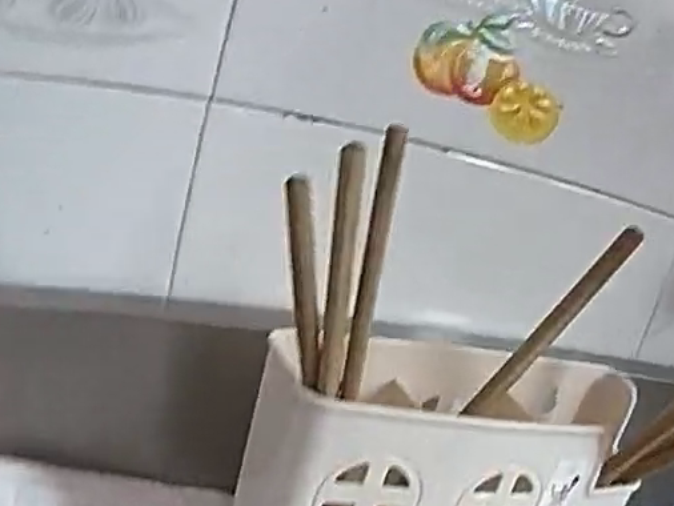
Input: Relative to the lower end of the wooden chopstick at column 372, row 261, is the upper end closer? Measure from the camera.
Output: yes
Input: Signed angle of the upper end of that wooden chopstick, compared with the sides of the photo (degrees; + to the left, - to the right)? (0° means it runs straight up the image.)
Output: -10
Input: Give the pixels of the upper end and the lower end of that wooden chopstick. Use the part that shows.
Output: column 397, row 124 and column 347, row 399
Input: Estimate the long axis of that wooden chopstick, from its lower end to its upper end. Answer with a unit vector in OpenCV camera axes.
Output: x=0.13, y=-0.86, z=-0.49
